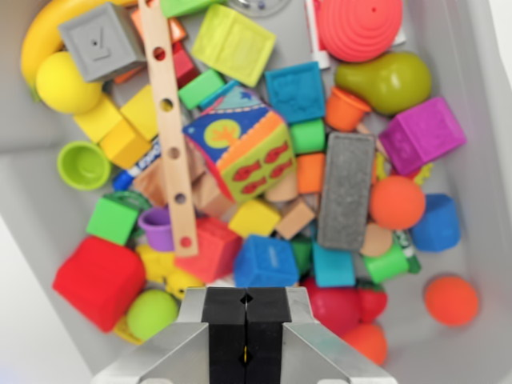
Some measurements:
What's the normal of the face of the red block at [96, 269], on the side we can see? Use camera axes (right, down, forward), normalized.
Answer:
x=0.11, y=-0.47, z=-0.88
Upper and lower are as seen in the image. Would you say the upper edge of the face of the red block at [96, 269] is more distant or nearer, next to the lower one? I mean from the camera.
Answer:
more distant
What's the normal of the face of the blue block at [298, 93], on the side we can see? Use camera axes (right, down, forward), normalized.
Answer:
x=0.01, y=0.26, z=-0.97
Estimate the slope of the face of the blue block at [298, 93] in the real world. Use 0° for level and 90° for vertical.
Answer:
5°
